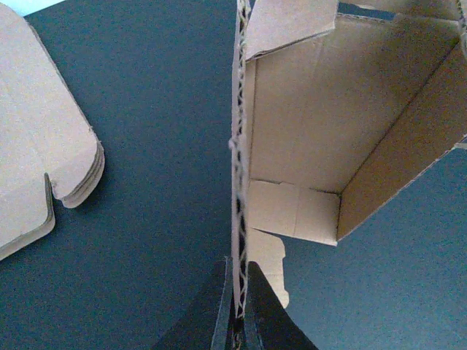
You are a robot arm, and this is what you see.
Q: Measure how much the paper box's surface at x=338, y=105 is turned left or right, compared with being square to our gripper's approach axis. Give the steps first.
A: Normal (right, down, forward): (-0.19, 0.87, -0.46)
Fingers: (0.02, -0.42, 0.91)
Result: Left by 13 degrees.
